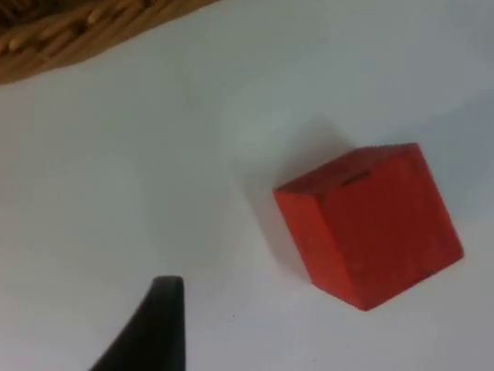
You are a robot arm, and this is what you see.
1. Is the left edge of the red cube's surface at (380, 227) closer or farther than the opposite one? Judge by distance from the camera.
closer
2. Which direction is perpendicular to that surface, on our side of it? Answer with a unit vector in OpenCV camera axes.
[0.23, 0.00, -0.97]
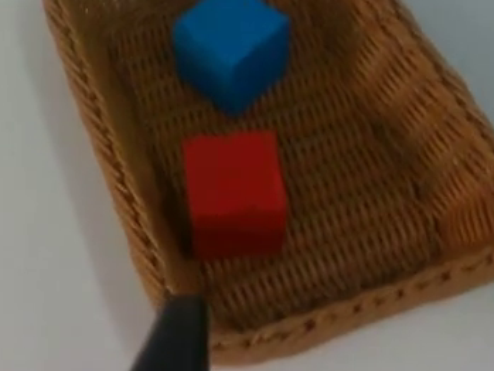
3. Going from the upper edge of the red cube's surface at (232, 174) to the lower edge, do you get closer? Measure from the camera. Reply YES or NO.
YES
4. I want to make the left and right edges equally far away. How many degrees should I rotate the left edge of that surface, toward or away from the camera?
0°
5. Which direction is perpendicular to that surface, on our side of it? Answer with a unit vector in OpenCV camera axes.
[0.02, -0.51, -0.86]
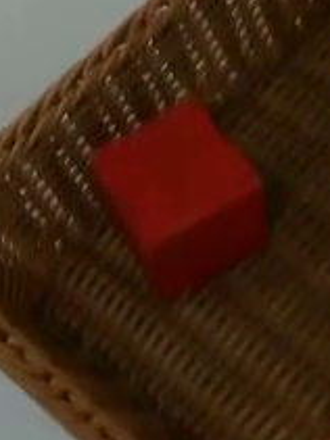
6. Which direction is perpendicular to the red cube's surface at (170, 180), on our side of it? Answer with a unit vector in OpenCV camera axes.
[-0.12, -0.48, -0.87]
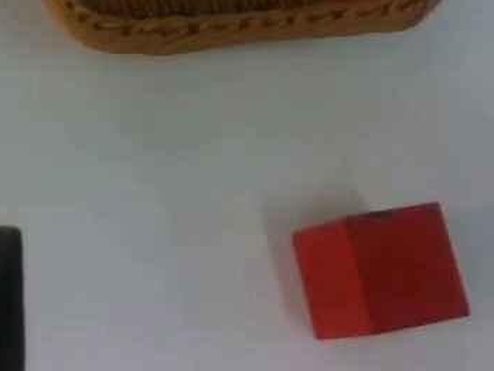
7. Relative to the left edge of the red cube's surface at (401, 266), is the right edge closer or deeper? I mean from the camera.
deeper
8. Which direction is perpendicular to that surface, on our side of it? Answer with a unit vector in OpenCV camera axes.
[0.35, -0.23, -0.91]
